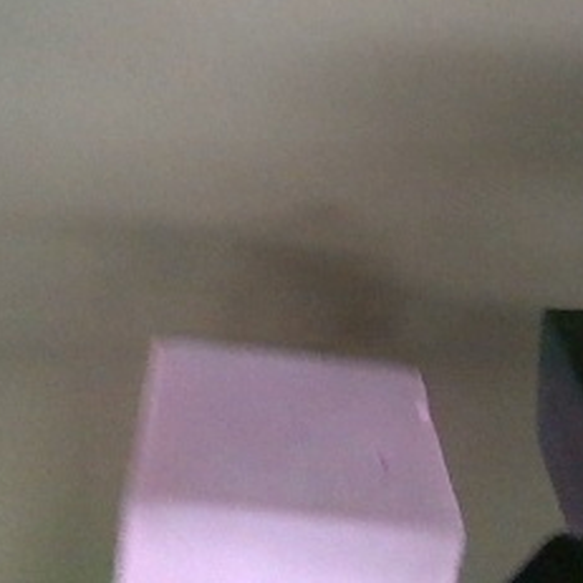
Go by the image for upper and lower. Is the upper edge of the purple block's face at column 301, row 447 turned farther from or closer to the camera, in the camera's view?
farther

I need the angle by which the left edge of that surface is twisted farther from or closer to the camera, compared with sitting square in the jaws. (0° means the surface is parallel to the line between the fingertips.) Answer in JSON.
{"direction": "closer", "degrees": 8}

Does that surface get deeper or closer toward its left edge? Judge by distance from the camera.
closer

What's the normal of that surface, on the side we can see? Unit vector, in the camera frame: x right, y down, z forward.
x=0.11, y=-0.86, z=-0.51

